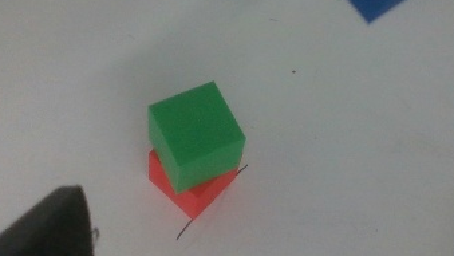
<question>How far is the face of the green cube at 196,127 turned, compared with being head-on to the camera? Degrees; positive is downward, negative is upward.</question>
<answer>-23</answer>
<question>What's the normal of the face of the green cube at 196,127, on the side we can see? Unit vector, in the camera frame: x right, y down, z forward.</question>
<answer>(0.10, -0.40, -0.91)</answer>
